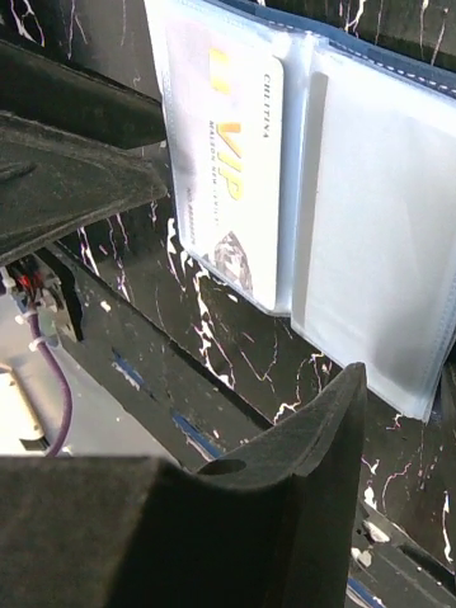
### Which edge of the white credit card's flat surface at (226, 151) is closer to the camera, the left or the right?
Right

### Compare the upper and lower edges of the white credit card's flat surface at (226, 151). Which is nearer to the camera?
Upper

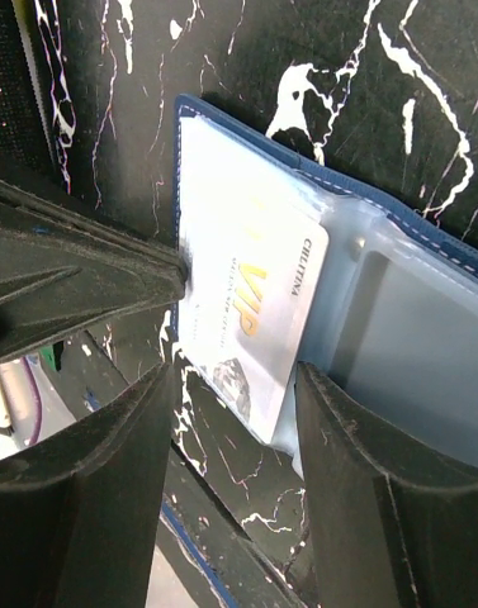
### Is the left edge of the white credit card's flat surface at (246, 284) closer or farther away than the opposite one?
Farther away

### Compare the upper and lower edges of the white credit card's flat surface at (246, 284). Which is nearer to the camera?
Upper

